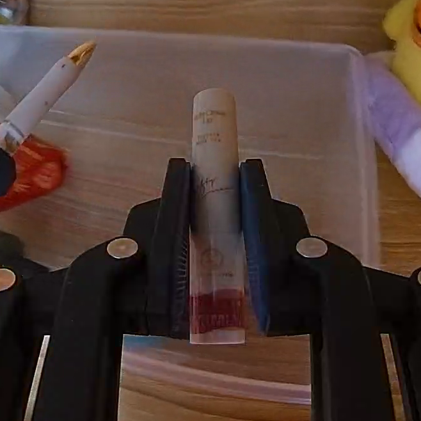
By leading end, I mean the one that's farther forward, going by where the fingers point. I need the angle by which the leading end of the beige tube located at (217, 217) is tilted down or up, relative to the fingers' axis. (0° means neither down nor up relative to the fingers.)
up by 39 degrees
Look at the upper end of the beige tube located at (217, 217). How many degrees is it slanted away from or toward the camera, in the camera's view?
away by 18 degrees
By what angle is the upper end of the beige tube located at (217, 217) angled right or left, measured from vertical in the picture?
0 degrees
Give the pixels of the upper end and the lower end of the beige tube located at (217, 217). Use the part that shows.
(216, 88) and (218, 344)
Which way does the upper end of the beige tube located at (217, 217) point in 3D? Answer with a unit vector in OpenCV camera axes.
x=0.00, y=-0.96, z=0.29
